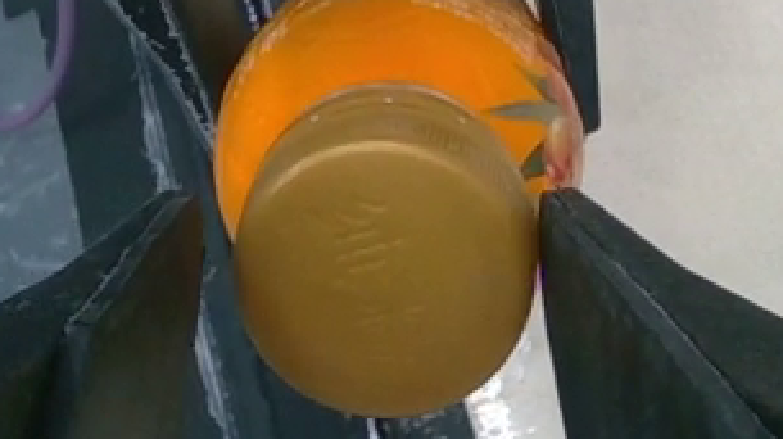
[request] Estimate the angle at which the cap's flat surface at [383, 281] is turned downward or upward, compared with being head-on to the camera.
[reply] downward by 28°
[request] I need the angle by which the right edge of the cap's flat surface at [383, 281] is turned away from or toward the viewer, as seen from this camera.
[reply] toward the viewer by 5°
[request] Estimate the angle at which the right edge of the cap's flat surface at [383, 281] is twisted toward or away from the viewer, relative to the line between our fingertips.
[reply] toward the viewer by 5°
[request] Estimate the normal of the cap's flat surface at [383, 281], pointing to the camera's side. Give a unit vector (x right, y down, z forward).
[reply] x=-0.07, y=0.42, z=-0.90
